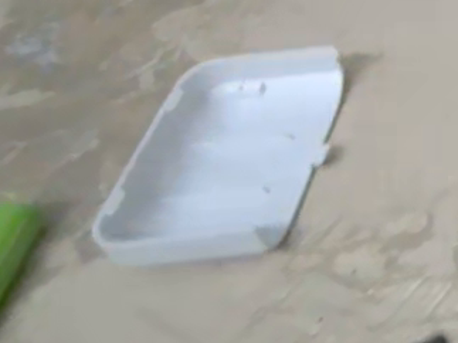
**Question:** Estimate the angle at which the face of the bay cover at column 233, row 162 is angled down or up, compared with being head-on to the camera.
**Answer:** up by 42 degrees

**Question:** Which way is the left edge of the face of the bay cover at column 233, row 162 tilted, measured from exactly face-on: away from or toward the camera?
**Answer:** away

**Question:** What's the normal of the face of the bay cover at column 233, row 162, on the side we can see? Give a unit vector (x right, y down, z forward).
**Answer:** [-0.28, -0.63, -0.72]

